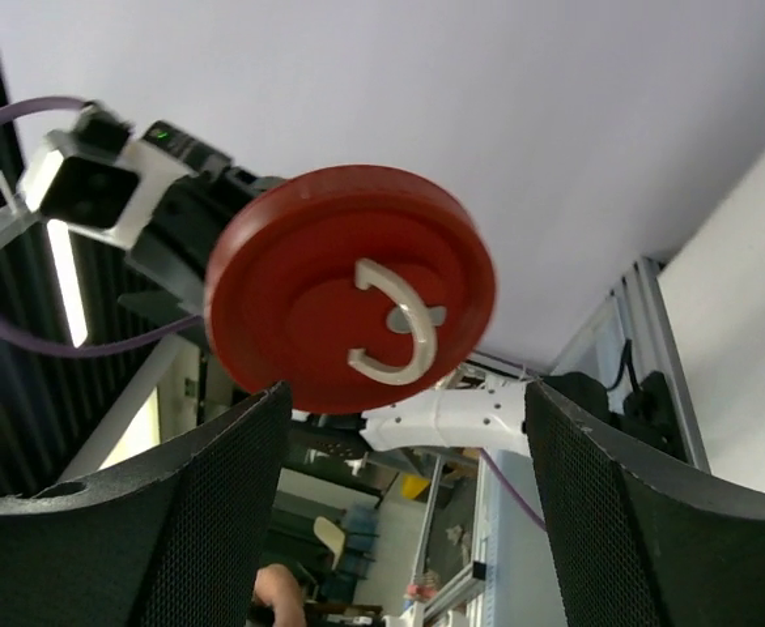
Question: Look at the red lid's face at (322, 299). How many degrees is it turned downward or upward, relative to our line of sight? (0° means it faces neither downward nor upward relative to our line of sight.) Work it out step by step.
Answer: Normal (right, down, forward): [0.20, 0.62, -0.76]
Result: down by 37°

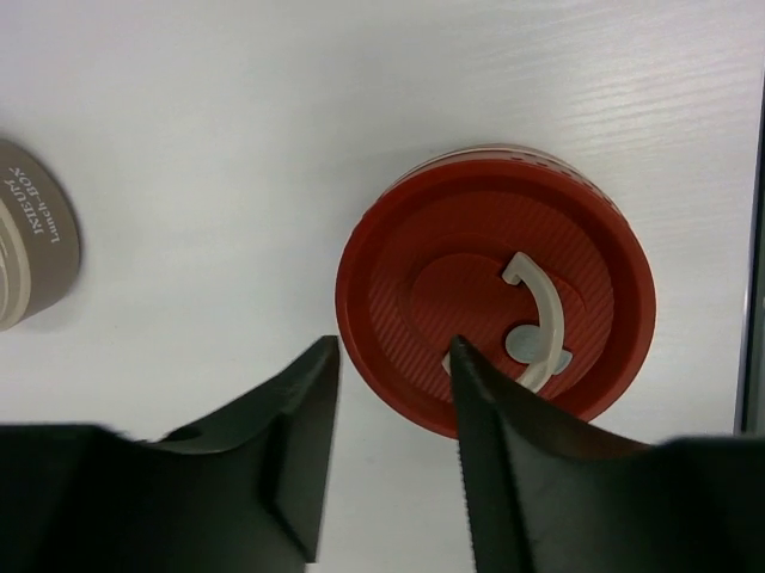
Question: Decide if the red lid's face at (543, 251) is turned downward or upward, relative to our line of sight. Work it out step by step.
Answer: Normal (right, down, forward): [-0.27, 0.34, -0.90]
Result: down

